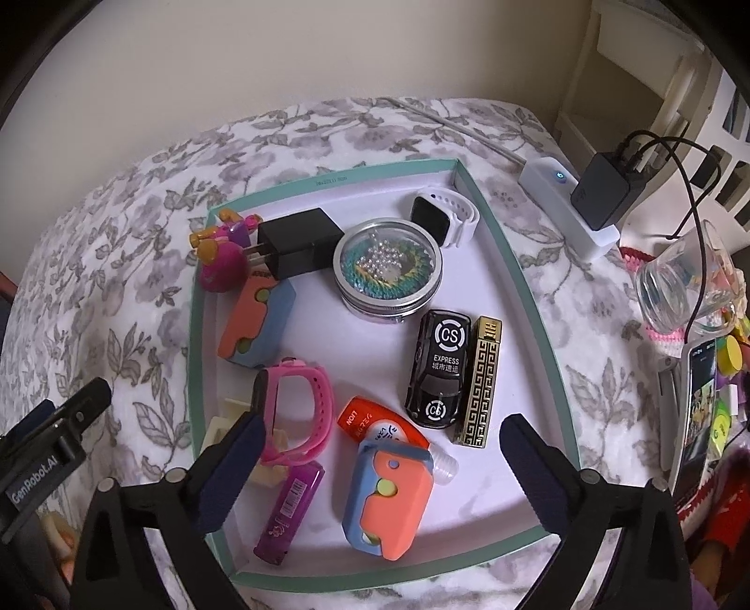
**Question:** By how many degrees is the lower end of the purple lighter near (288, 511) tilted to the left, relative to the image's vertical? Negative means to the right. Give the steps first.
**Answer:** Ends: lower (266, 562); upper (312, 459)
Result: 24

